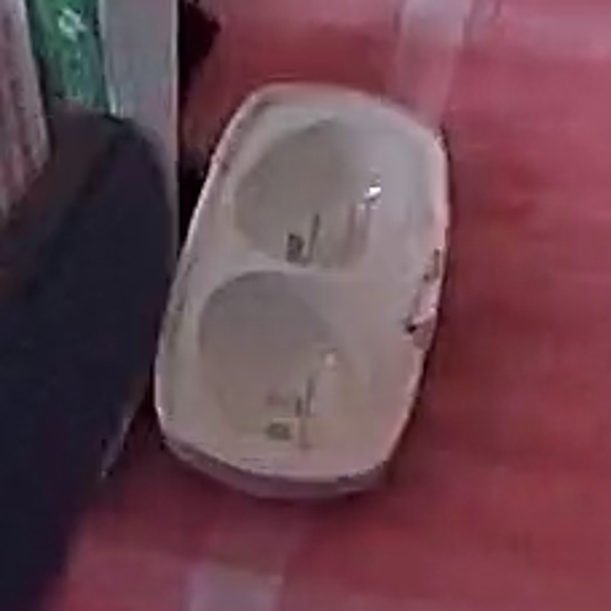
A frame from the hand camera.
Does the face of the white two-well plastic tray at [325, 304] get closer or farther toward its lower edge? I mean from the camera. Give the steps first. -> Normal (right, down, forward): [0.05, -0.55, -0.83]
Result: Closer
